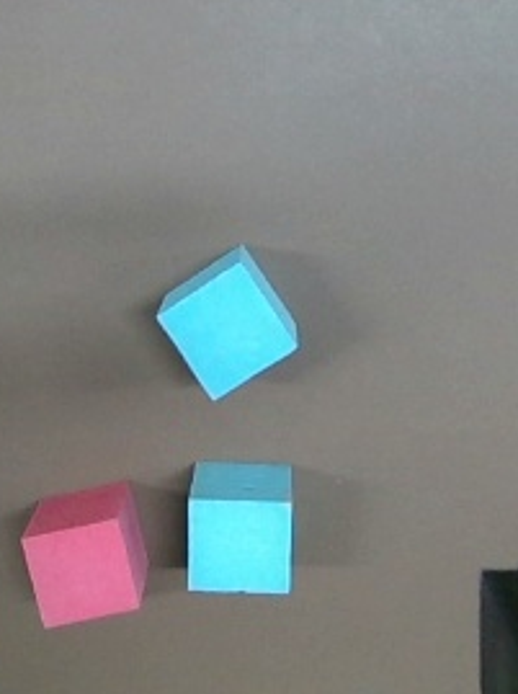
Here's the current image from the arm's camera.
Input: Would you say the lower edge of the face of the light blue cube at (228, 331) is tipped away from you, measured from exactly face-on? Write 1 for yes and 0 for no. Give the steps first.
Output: Normal (right, down, forward): x=-0.02, y=0.26, z=-0.97
Result: 1
